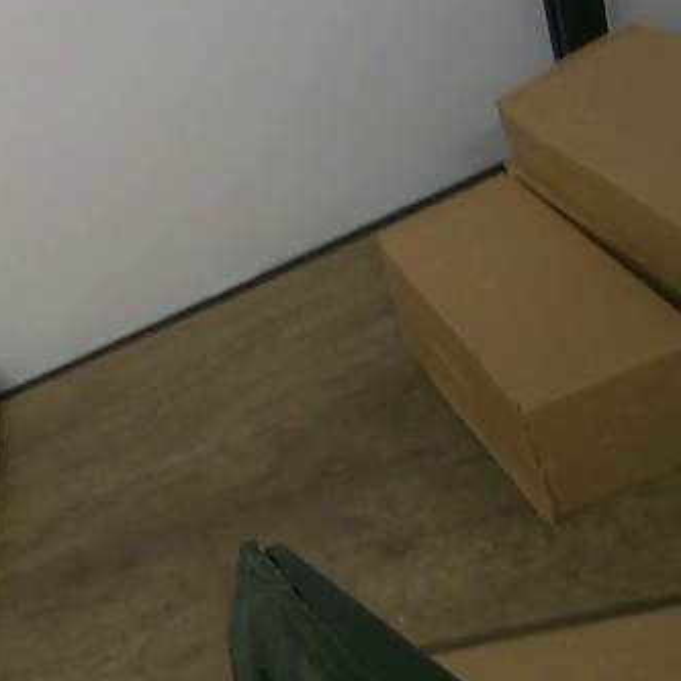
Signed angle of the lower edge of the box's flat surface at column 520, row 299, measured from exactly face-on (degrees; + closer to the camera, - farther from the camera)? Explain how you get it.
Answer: Normal (right, down, forward): (-0.31, -0.65, -0.70)
Result: 44
